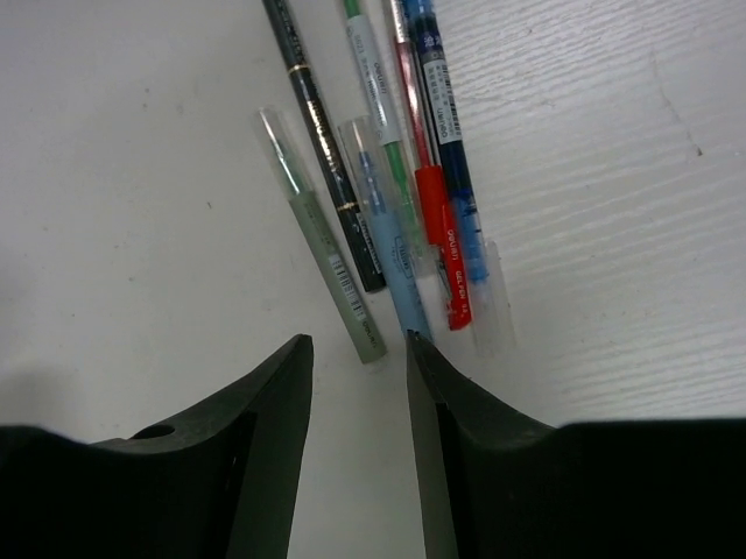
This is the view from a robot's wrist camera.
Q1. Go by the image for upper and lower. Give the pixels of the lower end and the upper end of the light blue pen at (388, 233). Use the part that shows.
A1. (420, 342) and (354, 119)

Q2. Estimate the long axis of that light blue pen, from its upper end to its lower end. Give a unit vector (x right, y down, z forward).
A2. x=0.29, y=0.96, z=0.05

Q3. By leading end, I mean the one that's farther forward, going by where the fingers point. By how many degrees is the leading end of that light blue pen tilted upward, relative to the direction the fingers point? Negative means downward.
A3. 44

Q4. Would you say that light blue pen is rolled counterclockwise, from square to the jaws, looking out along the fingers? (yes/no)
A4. yes

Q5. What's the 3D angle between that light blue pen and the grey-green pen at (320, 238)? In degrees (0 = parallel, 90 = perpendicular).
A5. 8 degrees

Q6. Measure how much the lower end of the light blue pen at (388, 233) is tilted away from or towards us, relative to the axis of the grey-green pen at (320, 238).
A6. away from us by 2 degrees

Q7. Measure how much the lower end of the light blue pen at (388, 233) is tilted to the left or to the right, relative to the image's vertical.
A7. to the right by 16 degrees

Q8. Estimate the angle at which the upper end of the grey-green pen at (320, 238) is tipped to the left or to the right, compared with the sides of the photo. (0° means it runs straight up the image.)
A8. to the left by 24 degrees

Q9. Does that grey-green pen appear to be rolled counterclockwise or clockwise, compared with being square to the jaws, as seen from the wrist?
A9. counterclockwise

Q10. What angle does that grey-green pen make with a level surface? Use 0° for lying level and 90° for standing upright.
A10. 2 degrees

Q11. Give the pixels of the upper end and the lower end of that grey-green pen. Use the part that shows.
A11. (262, 108) and (374, 360)

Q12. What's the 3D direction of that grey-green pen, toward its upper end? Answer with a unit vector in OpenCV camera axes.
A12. x=-0.41, y=-0.91, z=-0.01

